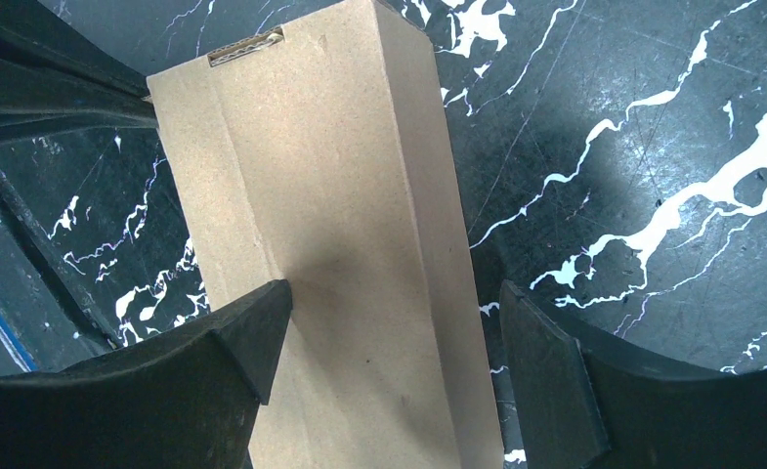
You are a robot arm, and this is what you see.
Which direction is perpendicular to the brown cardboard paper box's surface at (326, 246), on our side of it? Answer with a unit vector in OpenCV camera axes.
(-0.39, 0.23, -0.89)
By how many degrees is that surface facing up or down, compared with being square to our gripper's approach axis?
Up by 36 deg
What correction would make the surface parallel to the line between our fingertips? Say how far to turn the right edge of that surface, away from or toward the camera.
Turn it away from the camera by 20 deg
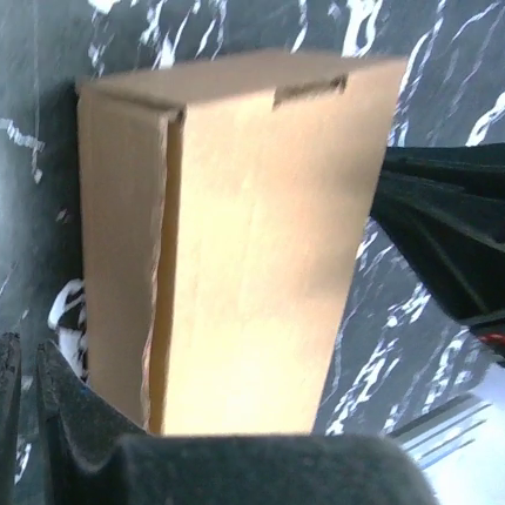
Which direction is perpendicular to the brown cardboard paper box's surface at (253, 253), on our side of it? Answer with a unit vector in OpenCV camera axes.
(0.75, 0.37, -0.56)
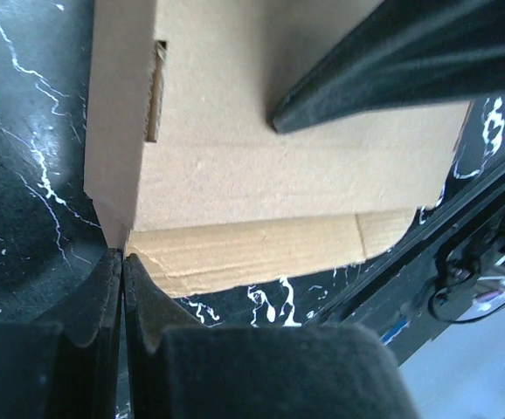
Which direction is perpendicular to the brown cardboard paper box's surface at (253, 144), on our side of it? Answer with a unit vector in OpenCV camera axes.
(0.65, 0.28, -0.71)
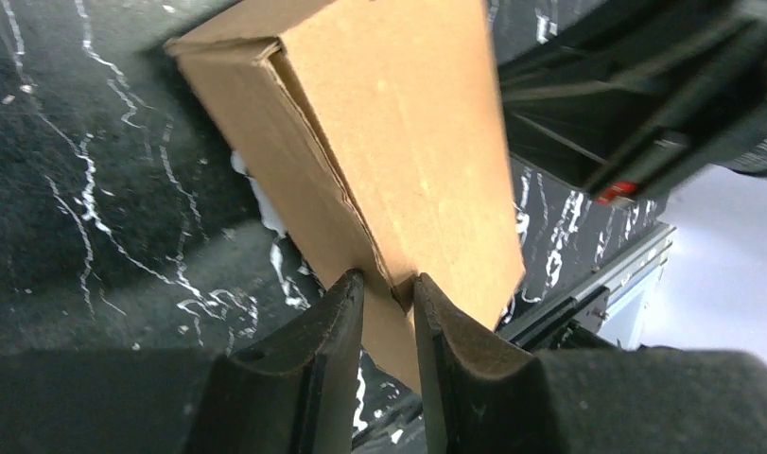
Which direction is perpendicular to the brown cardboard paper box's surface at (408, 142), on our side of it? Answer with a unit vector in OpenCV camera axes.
(0.71, 0.18, -0.68)
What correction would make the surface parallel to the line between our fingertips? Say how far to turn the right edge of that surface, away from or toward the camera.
Turn it toward the camera by 46 deg
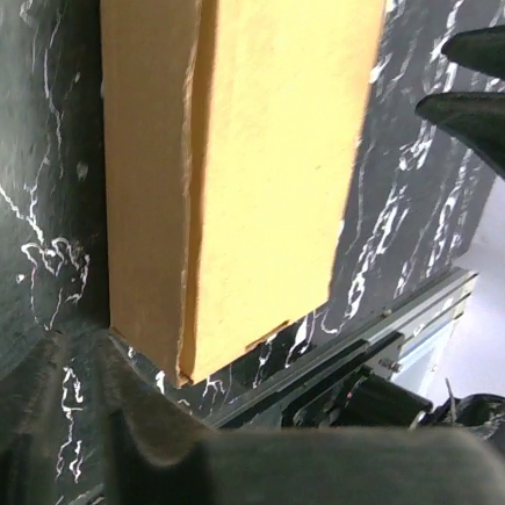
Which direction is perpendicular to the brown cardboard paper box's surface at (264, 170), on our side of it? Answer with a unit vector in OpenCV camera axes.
(0.80, 0.32, -0.52)
